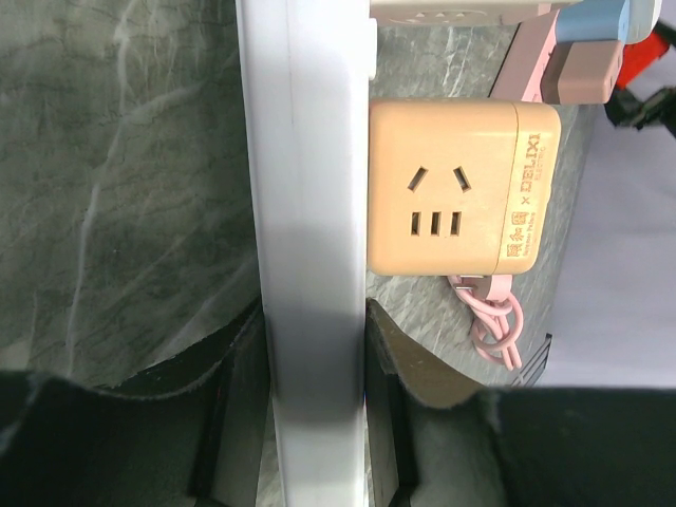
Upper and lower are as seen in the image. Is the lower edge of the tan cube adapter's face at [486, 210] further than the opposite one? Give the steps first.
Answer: Normal (right, down, forward): (0.02, 0.36, -0.93)
Result: yes
